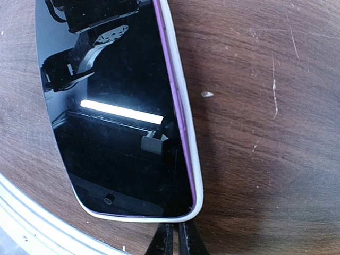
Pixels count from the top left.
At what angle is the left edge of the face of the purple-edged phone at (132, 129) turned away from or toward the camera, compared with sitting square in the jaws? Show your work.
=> Normal (right, down, forward): x=-0.19, y=0.12, z=-0.97
Line between the fingertips: x=1.00, y=-0.02, z=-0.03
Result: 10 deg away
